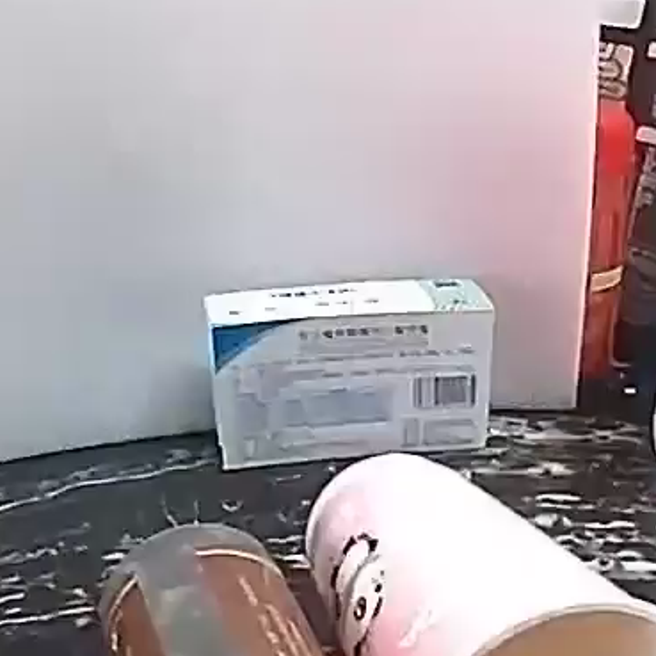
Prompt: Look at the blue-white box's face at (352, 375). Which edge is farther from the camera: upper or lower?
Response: The lower edge.

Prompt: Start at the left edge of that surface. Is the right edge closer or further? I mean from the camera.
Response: Further.

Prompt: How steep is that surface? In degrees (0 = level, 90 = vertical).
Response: 88°.

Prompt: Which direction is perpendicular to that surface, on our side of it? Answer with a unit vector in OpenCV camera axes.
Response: [0.17, 0.31, -0.93]

